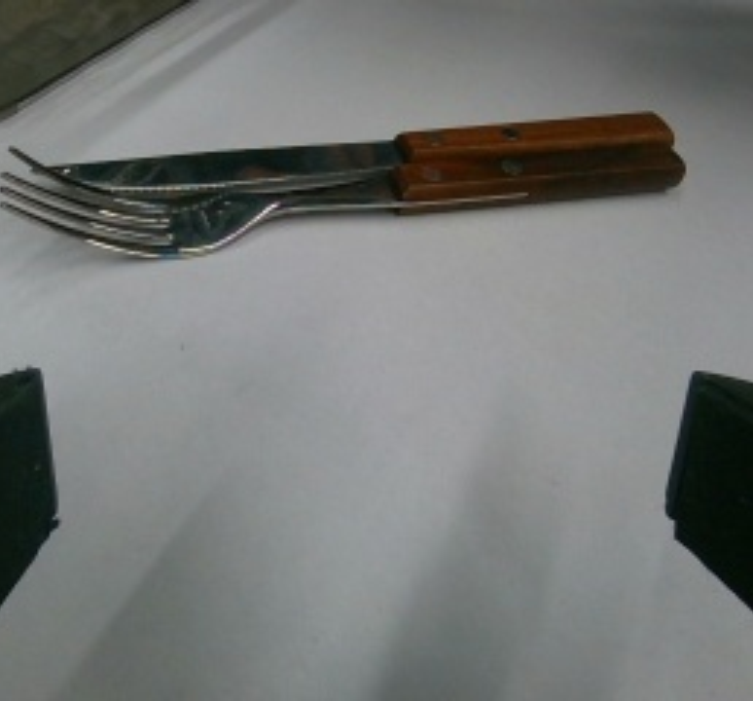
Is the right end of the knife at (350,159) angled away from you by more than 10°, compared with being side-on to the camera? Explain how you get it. Ends: right (672,130); left (54,188)
Axis, left to right (right, down, forward): x=0.95, y=-0.14, z=0.27
Result: yes
